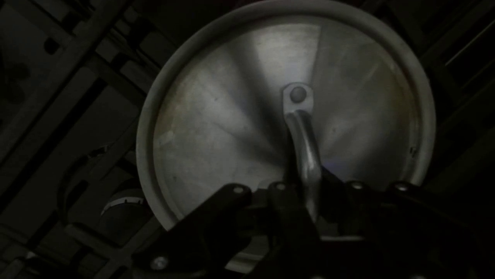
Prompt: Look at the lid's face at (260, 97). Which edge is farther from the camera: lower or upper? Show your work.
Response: Normal (right, down, forward): [0.01, 0.33, -0.94]
Result: Lower

